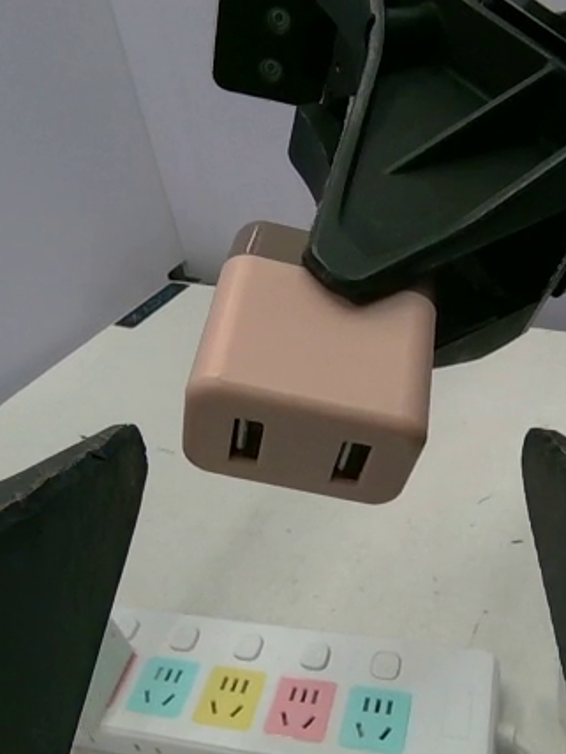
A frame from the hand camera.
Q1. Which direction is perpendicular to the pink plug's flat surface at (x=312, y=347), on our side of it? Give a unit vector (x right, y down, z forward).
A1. x=0.11, y=-0.54, z=-0.83

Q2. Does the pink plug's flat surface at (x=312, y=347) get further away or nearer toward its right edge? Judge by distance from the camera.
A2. further away

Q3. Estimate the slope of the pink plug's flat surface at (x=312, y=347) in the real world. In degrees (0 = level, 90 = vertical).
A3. 28 deg

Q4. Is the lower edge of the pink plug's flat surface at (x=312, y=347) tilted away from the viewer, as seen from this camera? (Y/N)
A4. N

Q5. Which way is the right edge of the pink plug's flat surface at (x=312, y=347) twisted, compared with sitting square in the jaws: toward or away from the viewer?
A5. away

